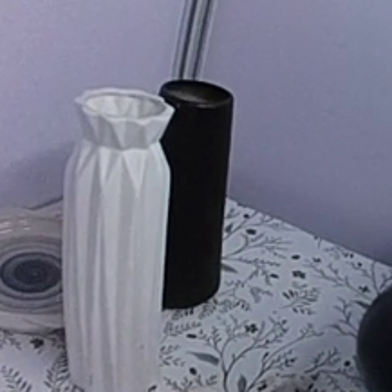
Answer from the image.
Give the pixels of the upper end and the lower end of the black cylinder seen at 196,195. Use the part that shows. 207,81 and 191,309
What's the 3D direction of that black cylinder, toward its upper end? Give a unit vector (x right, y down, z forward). [0.07, -0.91, -0.41]
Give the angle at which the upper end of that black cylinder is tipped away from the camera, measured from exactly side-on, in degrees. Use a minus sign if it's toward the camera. -25
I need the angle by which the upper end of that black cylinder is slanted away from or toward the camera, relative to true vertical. away by 2 deg
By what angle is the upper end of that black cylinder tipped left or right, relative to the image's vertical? right by 4 deg
